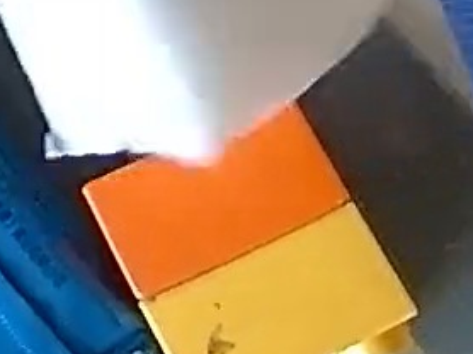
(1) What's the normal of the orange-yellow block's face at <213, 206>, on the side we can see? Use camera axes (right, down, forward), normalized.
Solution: x=-0.17, y=-0.06, z=-0.98
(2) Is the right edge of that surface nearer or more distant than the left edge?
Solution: Nearer
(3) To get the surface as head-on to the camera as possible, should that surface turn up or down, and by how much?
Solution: Turn it down by 2 deg
